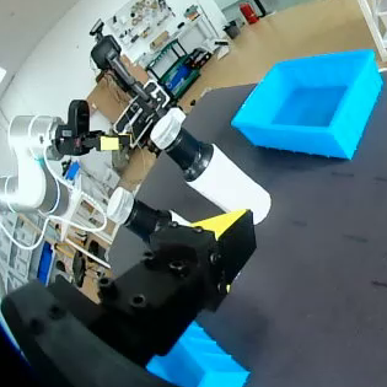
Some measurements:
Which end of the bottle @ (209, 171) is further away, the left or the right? Right.
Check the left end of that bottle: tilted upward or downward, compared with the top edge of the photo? Up.
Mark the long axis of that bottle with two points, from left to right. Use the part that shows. (155, 124) and (267, 213)
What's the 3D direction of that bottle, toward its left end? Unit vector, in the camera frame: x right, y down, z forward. x=-0.78, y=-0.50, z=-0.38
